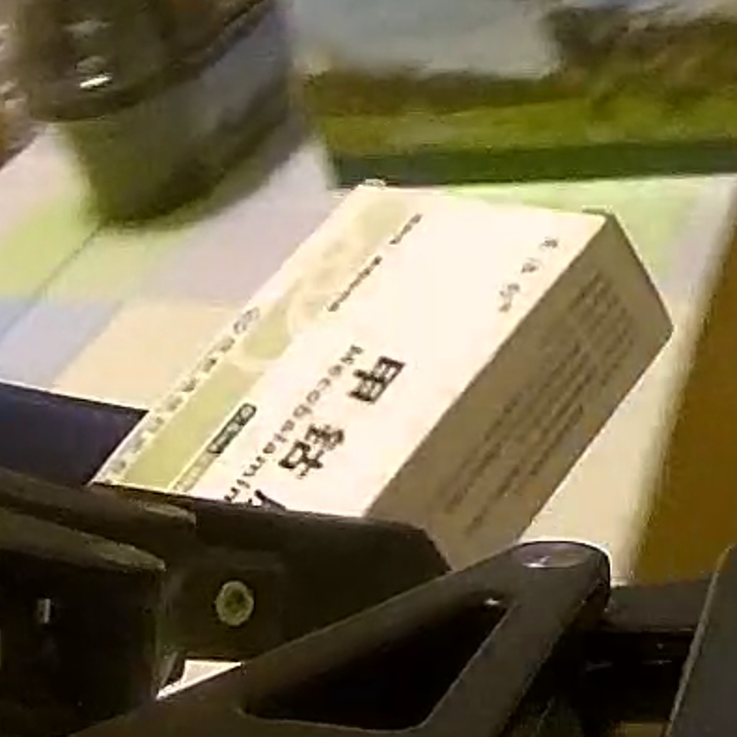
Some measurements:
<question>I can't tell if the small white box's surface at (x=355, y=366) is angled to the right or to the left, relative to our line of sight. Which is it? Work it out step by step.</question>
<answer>Normal (right, down, forward): x=-0.53, y=-0.68, z=-0.51
Result: Left.</answer>
